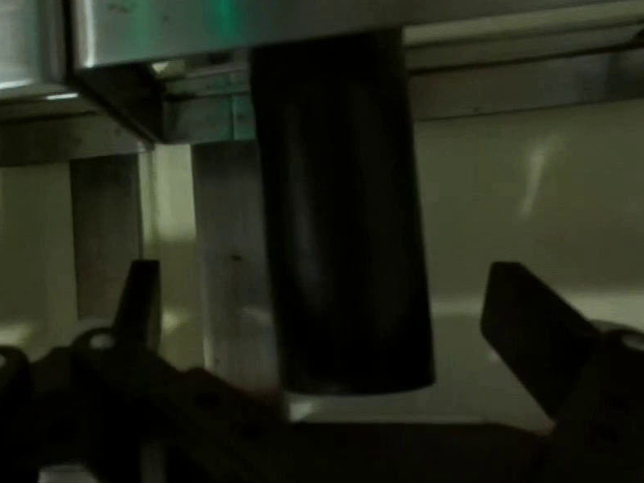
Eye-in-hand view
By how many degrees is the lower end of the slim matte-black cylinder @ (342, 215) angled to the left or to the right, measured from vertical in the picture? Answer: Right by 6°.
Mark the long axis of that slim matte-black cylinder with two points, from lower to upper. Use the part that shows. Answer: (361, 394) and (323, 38)
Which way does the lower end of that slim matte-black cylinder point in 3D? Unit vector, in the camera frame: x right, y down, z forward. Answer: x=0.10, y=0.99, z=0.03
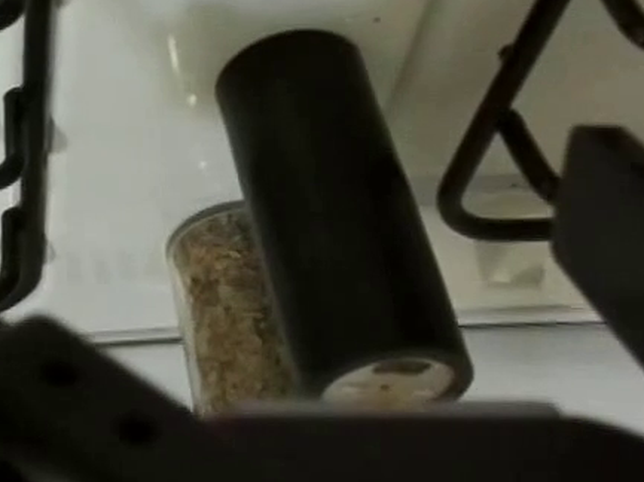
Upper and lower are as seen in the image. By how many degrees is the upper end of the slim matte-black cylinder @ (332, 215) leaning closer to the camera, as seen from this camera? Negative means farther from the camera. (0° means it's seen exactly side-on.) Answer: -29
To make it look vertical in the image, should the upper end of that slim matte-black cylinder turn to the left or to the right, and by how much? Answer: Turn it right by 17°.
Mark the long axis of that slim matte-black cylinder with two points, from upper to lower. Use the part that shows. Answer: (275, 35) and (393, 409)
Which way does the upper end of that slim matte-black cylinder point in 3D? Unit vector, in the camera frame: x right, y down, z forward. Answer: x=-0.24, y=-0.86, z=0.45
